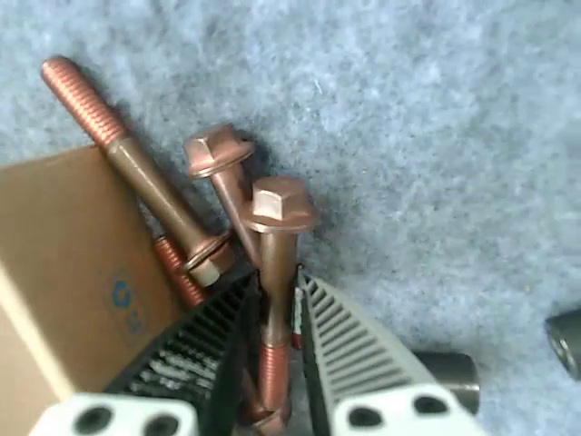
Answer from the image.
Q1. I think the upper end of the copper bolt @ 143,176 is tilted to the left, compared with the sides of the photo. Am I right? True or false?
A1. true

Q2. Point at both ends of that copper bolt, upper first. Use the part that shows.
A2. 48,58 and 222,274

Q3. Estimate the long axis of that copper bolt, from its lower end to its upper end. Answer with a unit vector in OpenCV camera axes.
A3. [-0.60, -0.79, -0.12]

